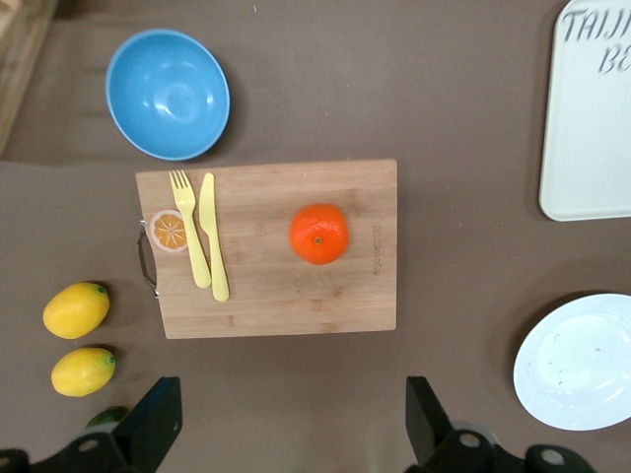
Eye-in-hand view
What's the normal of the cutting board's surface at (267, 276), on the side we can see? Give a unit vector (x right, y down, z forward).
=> [-0.01, 0.27, -0.96]
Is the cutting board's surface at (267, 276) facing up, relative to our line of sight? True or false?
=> False
